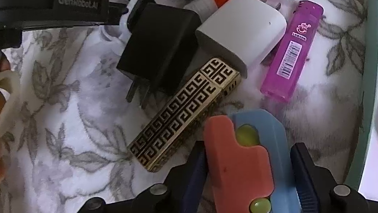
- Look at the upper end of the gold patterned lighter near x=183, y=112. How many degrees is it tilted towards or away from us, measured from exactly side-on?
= 0°
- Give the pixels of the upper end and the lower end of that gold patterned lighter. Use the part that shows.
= x=228, y=62 and x=139, y=163
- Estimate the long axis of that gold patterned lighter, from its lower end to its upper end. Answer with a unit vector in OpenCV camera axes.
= x=0.67, y=-0.74, z=0.03
